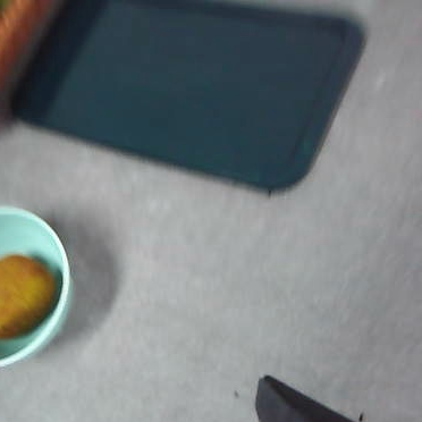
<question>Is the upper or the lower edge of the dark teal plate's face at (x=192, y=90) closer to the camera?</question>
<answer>Lower</answer>
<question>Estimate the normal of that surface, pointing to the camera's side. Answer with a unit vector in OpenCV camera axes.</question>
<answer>[-0.06, -0.42, -0.91]</answer>
